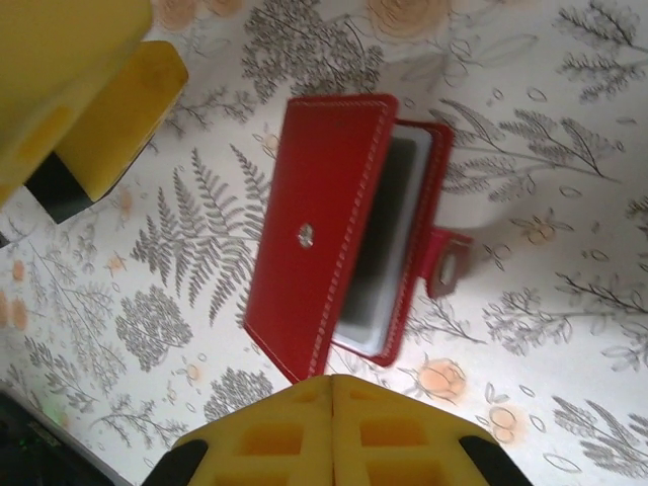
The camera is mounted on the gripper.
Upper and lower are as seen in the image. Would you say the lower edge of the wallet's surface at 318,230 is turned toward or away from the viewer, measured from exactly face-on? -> toward
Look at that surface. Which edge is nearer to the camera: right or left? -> right
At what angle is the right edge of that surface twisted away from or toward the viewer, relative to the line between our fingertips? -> toward by 53 deg
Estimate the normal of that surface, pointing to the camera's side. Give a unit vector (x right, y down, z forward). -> [-0.81, -0.15, -0.57]
